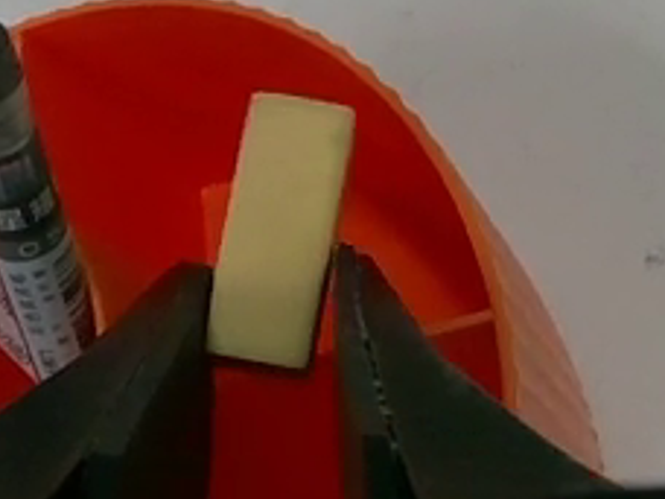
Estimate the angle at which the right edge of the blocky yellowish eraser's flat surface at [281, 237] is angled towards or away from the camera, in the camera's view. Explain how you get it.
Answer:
Normal (right, down, forward): (-0.03, -0.11, -0.99)
Result: Towards by 4°
